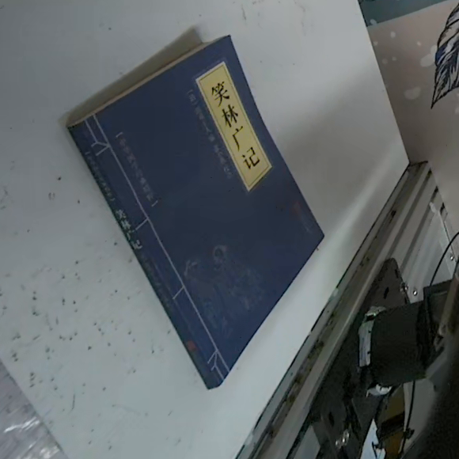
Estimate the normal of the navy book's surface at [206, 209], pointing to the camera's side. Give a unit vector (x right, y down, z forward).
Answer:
[0.75, -0.10, -0.66]
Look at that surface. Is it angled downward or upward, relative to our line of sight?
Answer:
up
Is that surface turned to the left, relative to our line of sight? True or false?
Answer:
false
